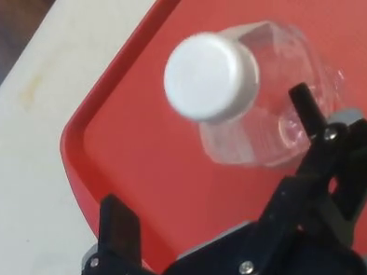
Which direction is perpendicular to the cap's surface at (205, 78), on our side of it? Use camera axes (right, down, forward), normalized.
(-0.39, -0.08, -0.92)

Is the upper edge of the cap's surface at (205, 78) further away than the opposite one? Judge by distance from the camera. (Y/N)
Y

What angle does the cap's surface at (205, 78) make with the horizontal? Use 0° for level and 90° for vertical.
2 degrees

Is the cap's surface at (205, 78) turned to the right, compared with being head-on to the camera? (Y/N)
N

